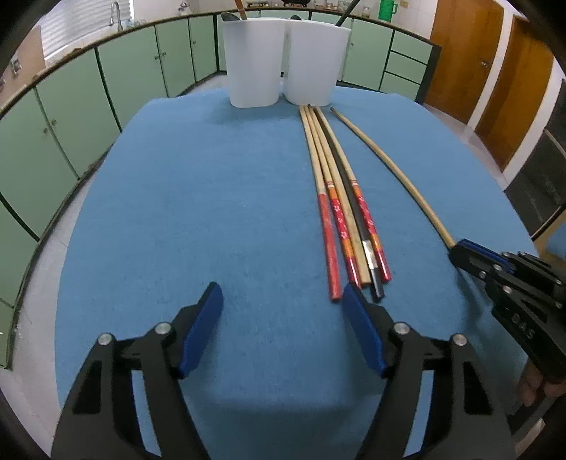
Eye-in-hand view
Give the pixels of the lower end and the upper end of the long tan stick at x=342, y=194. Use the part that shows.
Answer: x=367, y=284 and x=309, y=107
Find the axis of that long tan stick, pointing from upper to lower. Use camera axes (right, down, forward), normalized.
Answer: (0.08, 0.83, -0.55)
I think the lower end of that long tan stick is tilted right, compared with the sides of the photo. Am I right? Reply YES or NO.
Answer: YES
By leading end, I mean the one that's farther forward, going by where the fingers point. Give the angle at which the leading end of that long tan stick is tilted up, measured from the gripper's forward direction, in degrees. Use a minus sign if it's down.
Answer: 42
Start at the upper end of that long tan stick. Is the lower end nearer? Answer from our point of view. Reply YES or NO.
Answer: YES
